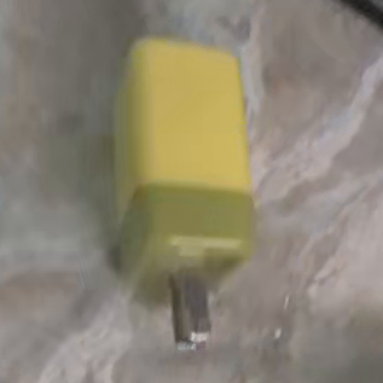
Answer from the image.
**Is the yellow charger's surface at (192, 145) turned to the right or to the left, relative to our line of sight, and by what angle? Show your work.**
Normal (right, down, forward): (0.20, -0.35, -0.92)
Result: 13 degrees right

